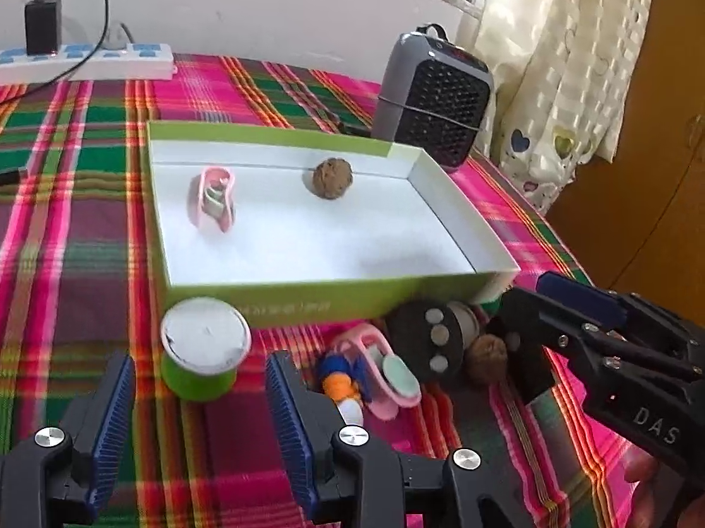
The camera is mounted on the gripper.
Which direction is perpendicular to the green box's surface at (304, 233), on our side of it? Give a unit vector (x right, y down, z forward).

[0.40, -0.67, -0.63]

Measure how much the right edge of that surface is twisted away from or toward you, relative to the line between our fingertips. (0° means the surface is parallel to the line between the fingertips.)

6° away from me

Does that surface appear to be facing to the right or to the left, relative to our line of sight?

to the right

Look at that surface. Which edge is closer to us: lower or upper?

the lower edge

